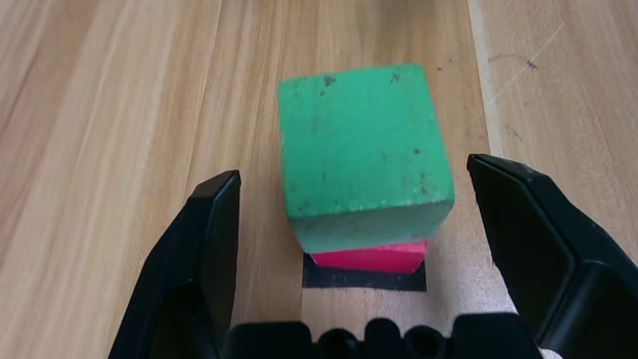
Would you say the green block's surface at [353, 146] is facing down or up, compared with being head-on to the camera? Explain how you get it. Normal (right, down, forward): x=-0.06, y=-0.38, z=-0.92
Result: up
